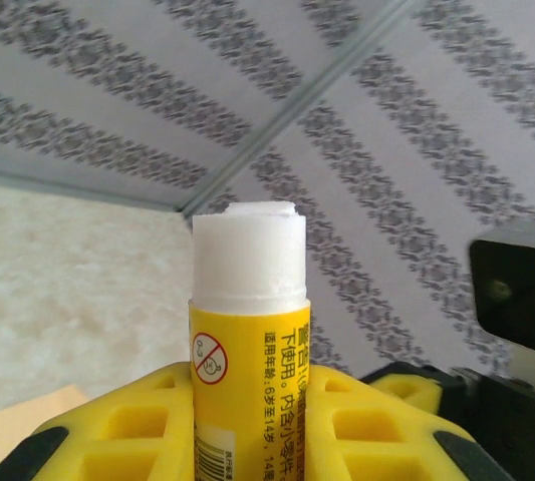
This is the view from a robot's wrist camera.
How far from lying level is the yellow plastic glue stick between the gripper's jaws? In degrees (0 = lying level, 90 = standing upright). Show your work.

Ends: upper 248,202; lower 248,480
Axis, lower to upper (right, down, forward): x=0.00, y=-1.00, z=-0.03
Up: x=0.73, y=-0.60, z=-0.33
Result: 37 degrees

